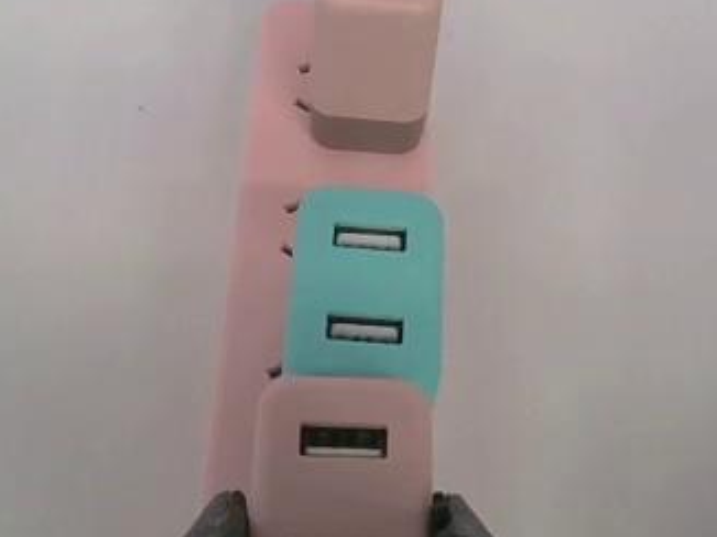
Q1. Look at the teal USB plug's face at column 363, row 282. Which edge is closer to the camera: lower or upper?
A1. lower

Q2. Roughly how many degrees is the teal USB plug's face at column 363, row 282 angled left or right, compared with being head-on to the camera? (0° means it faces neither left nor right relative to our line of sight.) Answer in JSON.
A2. {"direction": "right", "degrees": 6}

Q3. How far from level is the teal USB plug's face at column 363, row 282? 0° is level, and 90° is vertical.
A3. 7 deg

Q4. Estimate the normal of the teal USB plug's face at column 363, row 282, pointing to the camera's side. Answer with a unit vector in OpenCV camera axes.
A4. [0.09, -0.42, -0.90]

